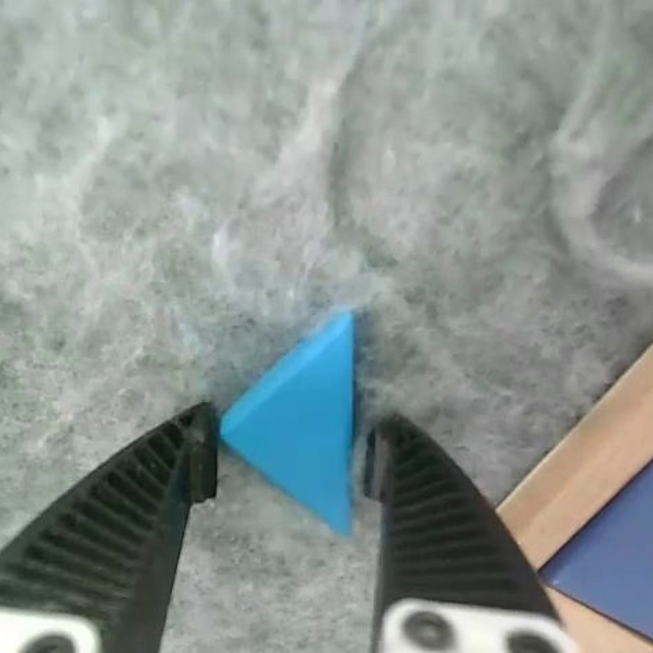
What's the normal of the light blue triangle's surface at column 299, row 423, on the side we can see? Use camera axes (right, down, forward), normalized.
x=0.08, y=0.35, z=-0.93
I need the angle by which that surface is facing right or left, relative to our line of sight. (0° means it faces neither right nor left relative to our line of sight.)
2° right.
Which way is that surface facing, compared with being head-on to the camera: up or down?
Down.
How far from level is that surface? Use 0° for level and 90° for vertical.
1°.
